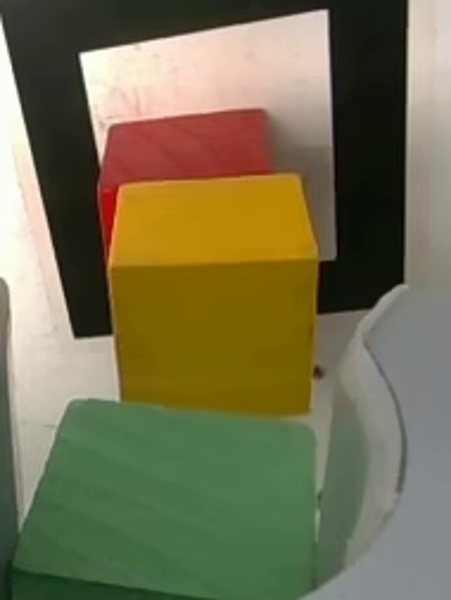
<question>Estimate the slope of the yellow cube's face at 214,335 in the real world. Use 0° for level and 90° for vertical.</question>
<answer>1 degree</answer>
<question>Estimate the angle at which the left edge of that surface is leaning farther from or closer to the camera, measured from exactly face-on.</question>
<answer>closer by 2 degrees</answer>
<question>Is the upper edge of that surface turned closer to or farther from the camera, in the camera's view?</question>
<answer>closer</answer>
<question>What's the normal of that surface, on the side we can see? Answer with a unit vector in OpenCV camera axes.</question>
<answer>x=0.04, y=0.52, z=-0.85</answer>
